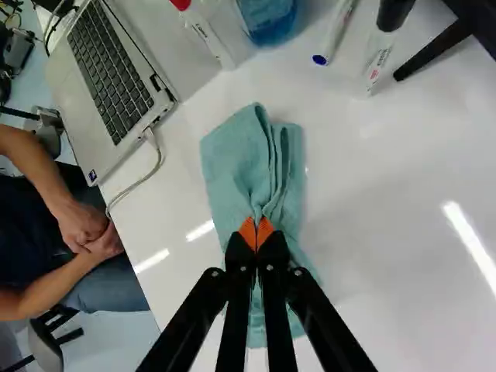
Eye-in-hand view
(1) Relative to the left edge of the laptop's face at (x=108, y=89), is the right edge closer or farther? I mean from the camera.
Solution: Closer
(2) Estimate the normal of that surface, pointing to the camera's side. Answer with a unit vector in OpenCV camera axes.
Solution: [-0.36, -0.02, -0.93]
